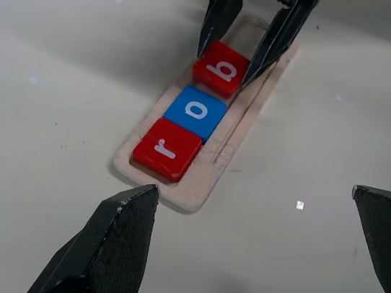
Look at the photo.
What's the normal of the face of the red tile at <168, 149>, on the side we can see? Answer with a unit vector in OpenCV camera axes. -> x=0.03, y=-0.46, z=-0.89
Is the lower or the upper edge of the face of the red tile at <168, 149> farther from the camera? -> upper
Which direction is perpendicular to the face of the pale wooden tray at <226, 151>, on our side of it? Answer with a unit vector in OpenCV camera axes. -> x=0.16, y=-0.40, z=-0.90
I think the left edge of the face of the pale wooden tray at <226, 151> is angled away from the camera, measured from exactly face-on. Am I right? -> no
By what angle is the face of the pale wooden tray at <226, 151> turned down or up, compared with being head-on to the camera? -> 23° up
